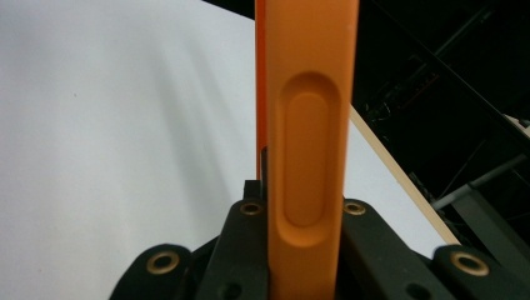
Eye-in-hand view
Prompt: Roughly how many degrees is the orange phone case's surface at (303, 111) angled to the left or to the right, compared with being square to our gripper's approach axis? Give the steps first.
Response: Normal (right, down, forward): x=0.03, y=0.36, z=-0.93
Fingers: x=-0.01, y=-0.31, z=0.95
Result: 1° right

